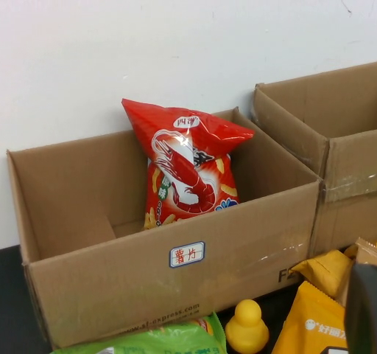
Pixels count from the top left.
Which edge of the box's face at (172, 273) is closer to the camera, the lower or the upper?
Upper
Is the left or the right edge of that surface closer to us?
Left
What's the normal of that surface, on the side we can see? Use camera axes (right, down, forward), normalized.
(0.48, 0.44, -0.76)
